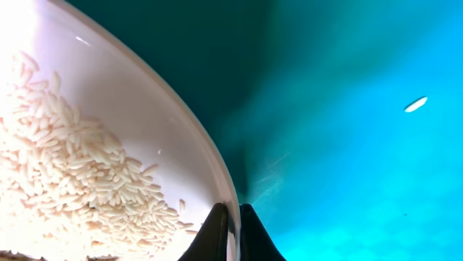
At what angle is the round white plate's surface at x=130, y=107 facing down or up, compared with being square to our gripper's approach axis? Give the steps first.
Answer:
Normal (right, down, forward): [-0.02, 0.48, -0.88]
Fingers: [0.01, -0.44, 0.90]
Result: down by 2°
